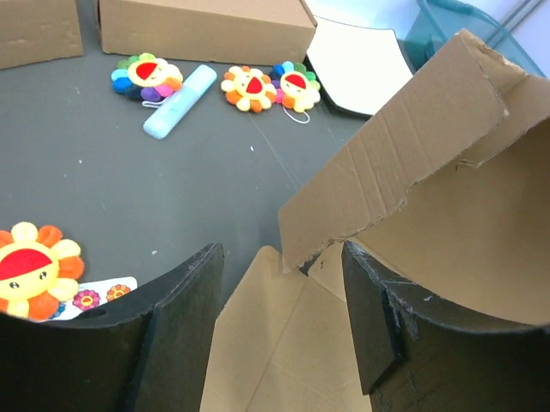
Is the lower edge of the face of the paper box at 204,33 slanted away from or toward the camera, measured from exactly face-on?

away

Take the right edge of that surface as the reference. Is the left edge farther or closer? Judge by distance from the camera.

closer

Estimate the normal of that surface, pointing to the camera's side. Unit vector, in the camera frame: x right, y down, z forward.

[0.37, 0.79, -0.48]

